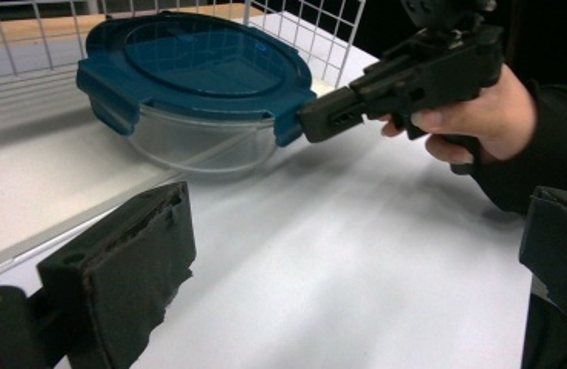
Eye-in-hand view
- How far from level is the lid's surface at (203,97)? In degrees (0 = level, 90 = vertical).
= 1°.
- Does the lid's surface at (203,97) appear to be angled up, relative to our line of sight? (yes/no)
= Yes.
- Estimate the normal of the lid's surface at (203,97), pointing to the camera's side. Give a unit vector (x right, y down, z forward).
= x=0.17, y=-0.71, z=-0.69
